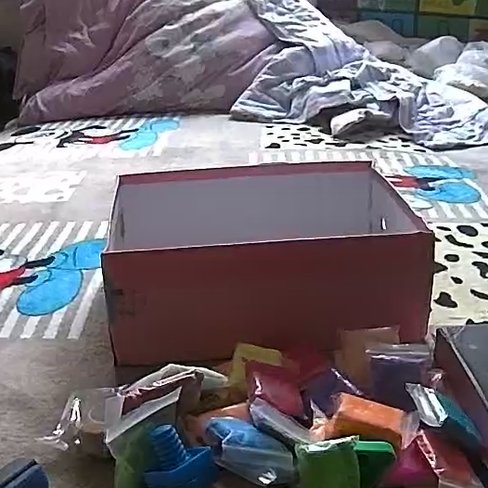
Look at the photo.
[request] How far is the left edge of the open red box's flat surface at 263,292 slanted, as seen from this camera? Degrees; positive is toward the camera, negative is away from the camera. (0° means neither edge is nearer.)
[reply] 7
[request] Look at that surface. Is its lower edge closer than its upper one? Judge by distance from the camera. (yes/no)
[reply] No.
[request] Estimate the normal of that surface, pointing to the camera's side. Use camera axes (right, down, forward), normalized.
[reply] x=0.09, y=0.38, z=-0.92
